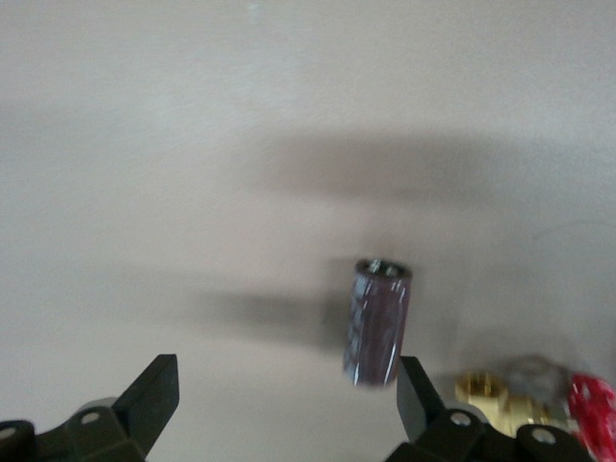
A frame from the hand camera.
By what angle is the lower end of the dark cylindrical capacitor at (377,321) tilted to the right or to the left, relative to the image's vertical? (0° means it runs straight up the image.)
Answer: To the left by 7°
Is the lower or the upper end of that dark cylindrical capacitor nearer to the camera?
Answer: The upper end
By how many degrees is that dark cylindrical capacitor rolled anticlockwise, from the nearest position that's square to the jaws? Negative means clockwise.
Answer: -5
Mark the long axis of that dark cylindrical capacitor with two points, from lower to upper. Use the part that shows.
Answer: (369,387) and (384,259)
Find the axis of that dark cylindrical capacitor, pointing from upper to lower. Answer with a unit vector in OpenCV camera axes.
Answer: x=-0.07, y=0.98, z=0.18
